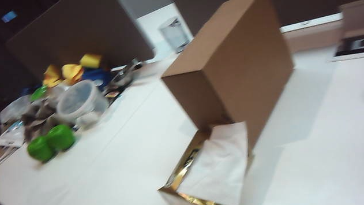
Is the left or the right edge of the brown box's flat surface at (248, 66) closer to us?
Left.
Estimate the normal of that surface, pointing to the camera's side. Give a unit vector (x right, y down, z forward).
(0.68, -0.07, -0.73)
